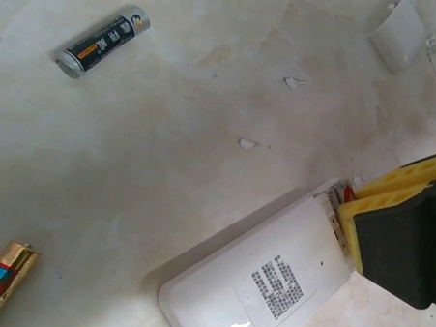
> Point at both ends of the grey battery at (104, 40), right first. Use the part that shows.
(145, 12) and (62, 70)
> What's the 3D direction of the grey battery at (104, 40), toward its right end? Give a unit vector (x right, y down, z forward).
(0.58, -0.66, 0.48)
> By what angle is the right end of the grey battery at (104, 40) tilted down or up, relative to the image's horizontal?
35 deg up.
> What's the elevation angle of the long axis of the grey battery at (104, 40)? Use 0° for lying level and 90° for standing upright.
1 deg.
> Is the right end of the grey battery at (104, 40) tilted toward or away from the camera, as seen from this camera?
Away from the camera.
